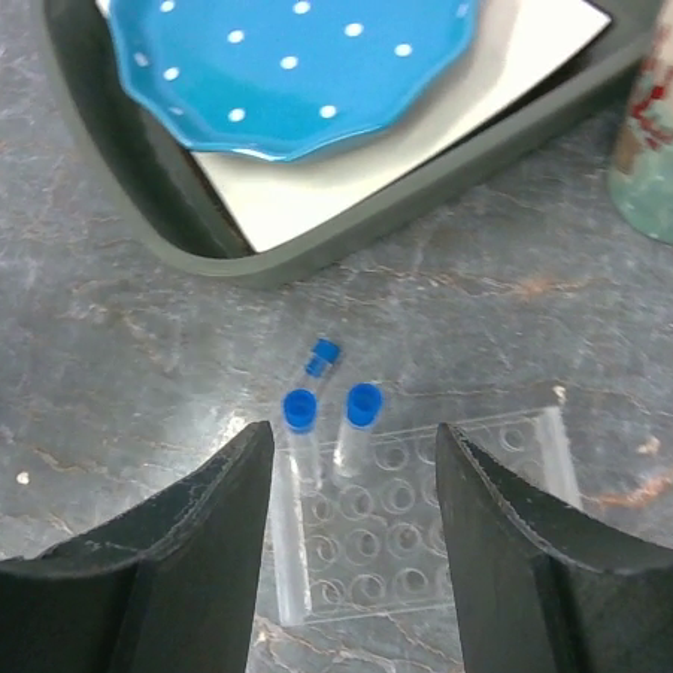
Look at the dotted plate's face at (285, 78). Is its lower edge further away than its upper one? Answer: no
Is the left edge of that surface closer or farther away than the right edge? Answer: farther away
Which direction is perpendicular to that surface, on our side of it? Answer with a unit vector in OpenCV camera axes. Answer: x=-0.21, y=-0.23, z=-0.95
